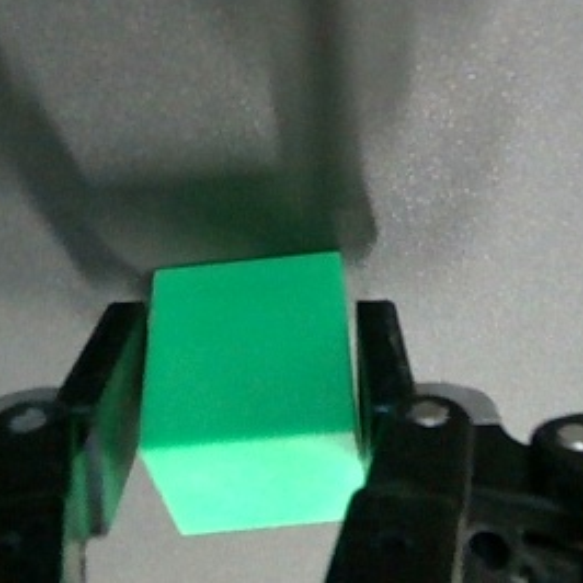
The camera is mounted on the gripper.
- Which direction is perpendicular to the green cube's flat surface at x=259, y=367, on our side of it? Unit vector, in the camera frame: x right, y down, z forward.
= (-0.09, -0.52, -0.85)
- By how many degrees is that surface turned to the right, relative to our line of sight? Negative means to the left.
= -8
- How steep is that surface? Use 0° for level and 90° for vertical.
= 87°
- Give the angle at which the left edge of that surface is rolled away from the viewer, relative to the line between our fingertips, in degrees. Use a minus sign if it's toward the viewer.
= 4
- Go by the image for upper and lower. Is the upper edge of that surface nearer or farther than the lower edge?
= farther
